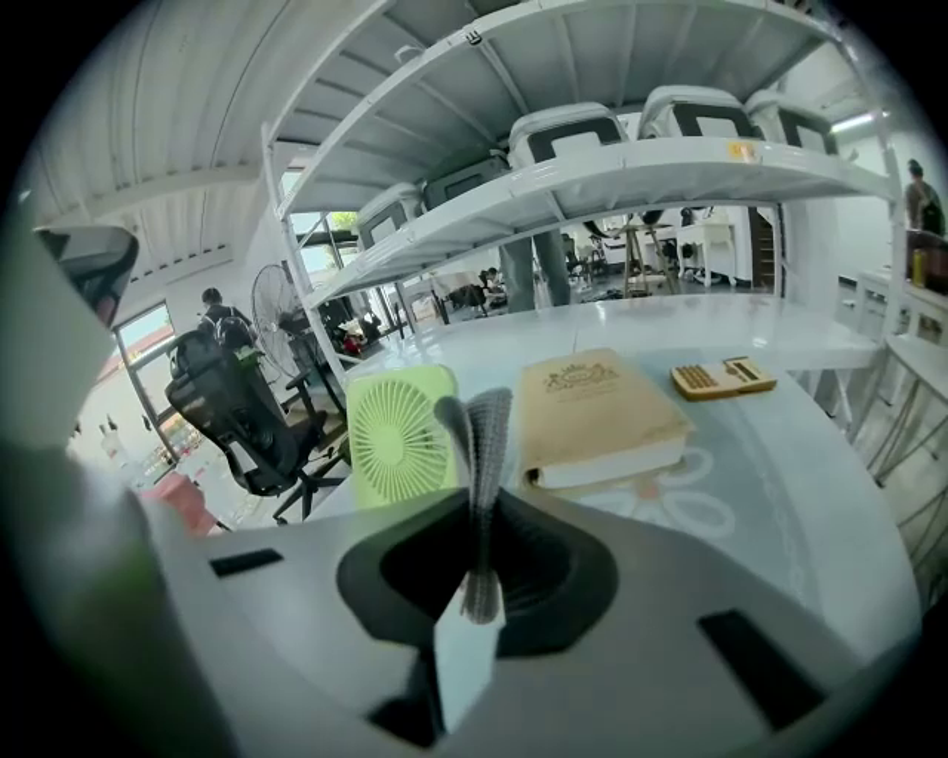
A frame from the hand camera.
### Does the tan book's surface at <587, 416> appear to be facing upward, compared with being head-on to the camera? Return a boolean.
true

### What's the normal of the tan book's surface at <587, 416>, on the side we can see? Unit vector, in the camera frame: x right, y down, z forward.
x=-0.33, y=-0.86, z=-0.38

